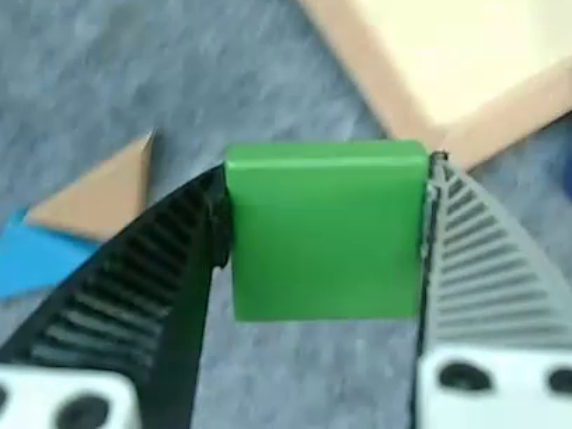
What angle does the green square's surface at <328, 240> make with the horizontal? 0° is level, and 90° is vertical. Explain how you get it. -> Normal (right, down, forward): x=-0.03, y=0.53, z=-0.85
Up: x=-0.10, y=0.46, z=-0.88
Result: 6°
